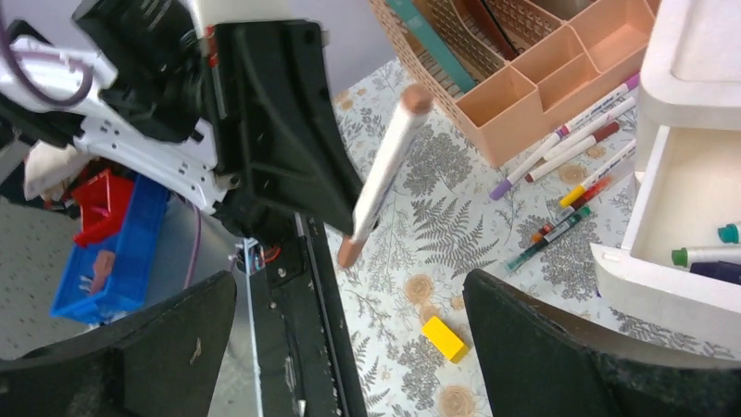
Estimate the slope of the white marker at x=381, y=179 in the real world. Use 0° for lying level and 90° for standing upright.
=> 47°
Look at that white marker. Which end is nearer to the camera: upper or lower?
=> the upper end
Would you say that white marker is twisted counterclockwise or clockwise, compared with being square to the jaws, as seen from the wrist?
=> clockwise
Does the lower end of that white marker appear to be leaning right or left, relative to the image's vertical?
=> left
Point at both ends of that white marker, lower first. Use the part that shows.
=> x=343, y=267 and x=422, y=85
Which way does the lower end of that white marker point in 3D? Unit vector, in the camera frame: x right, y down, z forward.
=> (-0.26, 0.61, 0.75)
